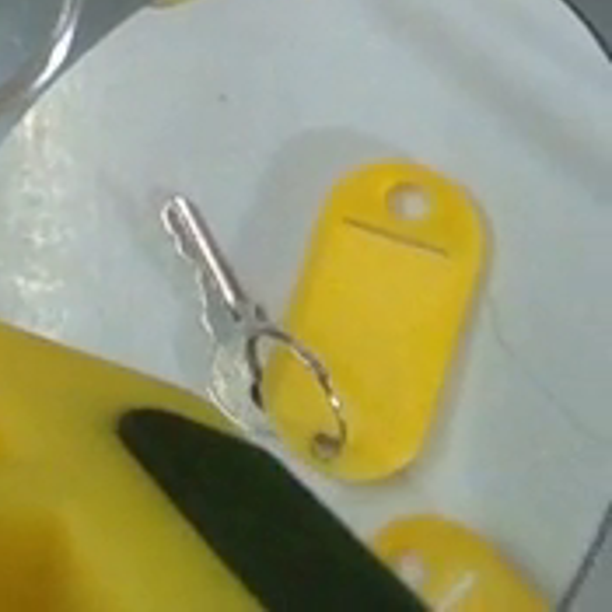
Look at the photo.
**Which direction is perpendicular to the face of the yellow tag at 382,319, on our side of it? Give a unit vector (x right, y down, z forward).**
x=-0.33, y=-0.28, z=-0.90

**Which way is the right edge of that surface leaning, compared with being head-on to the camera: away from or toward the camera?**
Toward the camera.

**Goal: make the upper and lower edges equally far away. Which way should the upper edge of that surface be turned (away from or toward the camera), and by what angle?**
Turn it 17° toward the camera.

